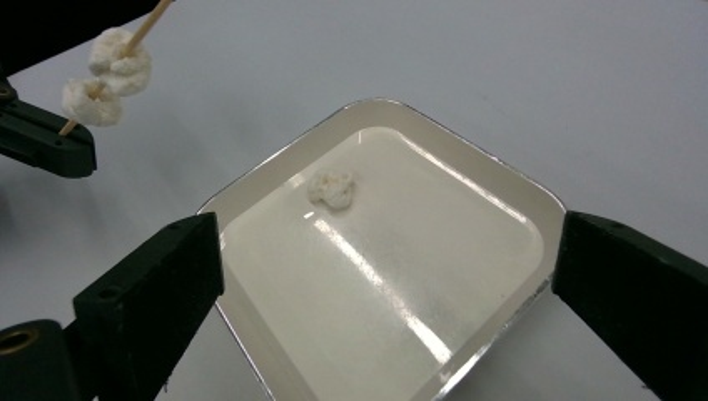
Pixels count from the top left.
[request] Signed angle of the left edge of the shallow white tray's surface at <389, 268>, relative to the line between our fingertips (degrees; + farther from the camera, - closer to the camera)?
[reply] 11
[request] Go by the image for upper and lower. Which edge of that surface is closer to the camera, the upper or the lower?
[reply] Lower
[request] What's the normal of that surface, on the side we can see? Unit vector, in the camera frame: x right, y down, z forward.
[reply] [-0.18, -0.58, -0.79]
